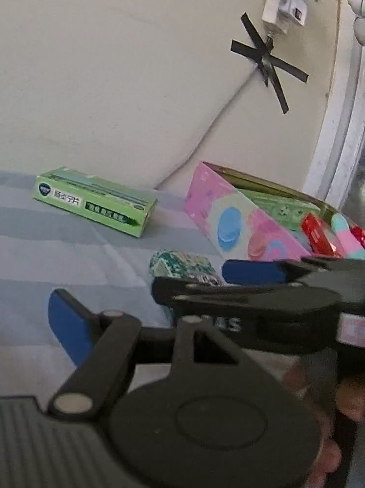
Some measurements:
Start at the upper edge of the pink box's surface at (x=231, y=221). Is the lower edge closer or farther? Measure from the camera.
Closer
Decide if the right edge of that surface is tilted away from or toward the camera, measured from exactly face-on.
Toward
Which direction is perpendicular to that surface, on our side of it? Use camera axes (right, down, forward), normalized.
(-0.89, -0.15, -0.44)
